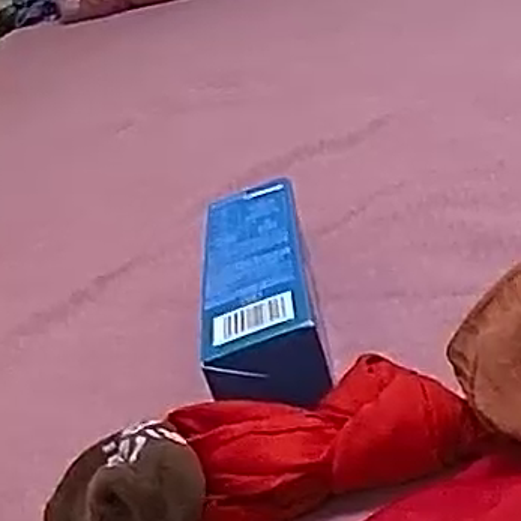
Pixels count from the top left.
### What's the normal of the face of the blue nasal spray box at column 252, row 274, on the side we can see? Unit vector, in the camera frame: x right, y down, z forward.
[-0.29, -0.88, -0.37]

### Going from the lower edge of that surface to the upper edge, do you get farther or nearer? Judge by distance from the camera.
Farther.

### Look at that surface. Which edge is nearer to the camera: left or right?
Right.

